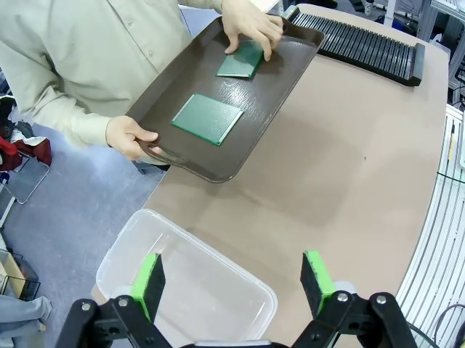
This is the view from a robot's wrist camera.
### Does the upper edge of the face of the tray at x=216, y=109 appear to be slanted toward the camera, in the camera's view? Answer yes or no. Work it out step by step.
Normal (right, down, forward): (-0.26, -0.40, -0.88)
Result: No.

